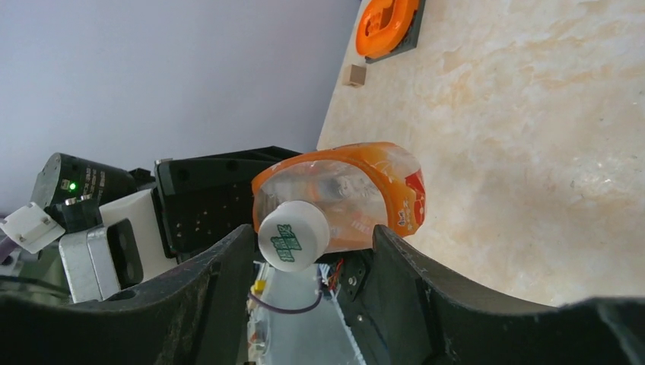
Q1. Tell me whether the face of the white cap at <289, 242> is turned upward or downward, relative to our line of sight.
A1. Downward.

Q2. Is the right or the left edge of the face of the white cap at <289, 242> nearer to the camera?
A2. The right edge.

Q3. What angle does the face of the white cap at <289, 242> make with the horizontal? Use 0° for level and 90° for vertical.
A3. 55 degrees.

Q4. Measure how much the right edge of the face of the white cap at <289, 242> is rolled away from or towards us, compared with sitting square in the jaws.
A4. Towards us by 14 degrees.

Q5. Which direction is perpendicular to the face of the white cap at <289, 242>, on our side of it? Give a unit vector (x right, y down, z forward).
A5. [-0.23, 0.15, -0.96]

